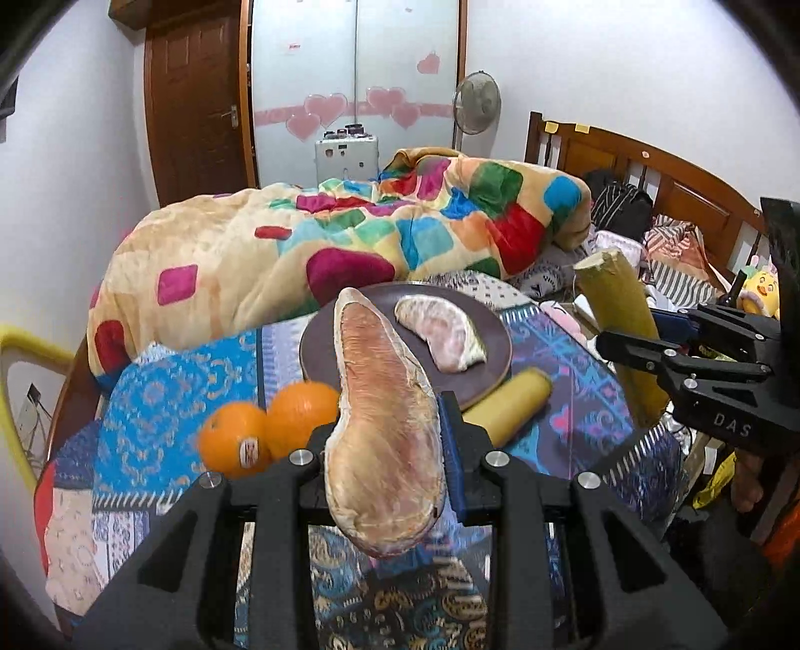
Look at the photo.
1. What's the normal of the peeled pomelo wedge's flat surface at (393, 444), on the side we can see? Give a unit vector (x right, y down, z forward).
[0.40, -0.71, -0.58]
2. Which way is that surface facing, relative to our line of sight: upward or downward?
up
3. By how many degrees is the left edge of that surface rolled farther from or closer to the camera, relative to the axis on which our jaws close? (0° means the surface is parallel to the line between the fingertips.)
23 degrees closer
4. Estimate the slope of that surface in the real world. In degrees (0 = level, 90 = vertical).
24 degrees
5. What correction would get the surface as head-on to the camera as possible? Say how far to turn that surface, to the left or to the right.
turn it 25 degrees left
